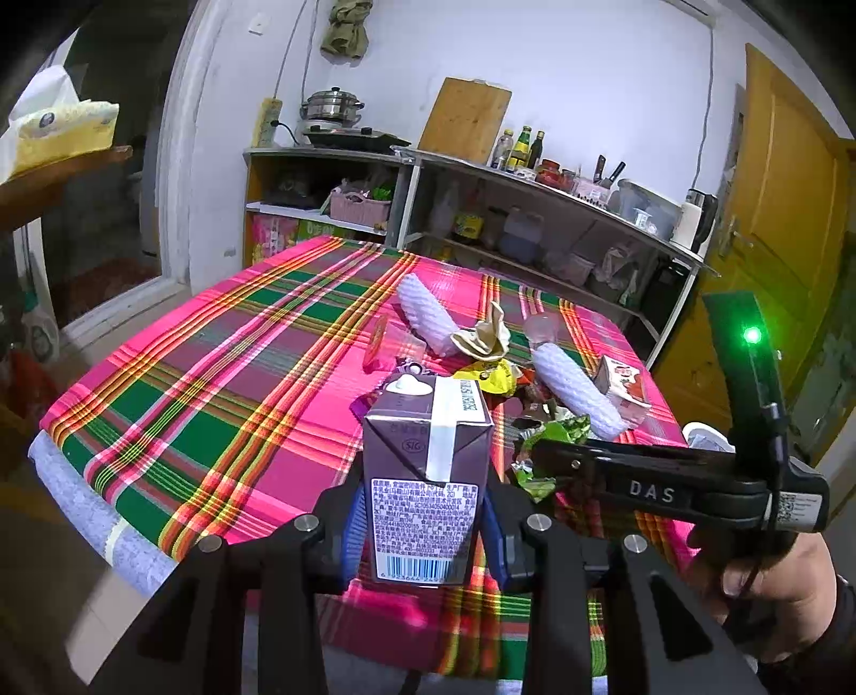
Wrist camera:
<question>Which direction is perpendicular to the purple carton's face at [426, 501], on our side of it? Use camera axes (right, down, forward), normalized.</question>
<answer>x=-0.05, y=0.06, z=-1.00</answer>
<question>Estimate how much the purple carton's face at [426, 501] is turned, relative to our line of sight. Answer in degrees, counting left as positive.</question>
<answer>4</answer>
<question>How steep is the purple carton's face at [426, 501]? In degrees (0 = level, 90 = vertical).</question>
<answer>64°</answer>
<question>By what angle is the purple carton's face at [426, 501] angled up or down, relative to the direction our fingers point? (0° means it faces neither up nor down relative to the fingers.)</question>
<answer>7° up</answer>
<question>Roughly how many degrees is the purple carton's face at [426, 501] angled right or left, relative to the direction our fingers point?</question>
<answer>4° left</answer>
